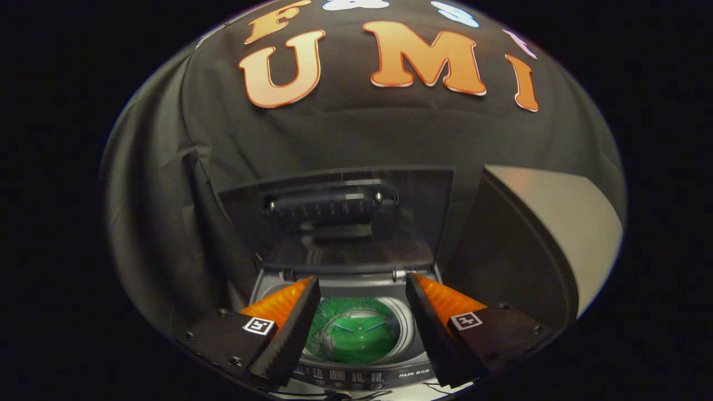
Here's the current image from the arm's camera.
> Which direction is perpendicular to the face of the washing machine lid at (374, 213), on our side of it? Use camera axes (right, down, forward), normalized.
x=-0.04, y=0.49, z=-0.87
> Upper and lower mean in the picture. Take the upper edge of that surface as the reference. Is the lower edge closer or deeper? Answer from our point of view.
deeper
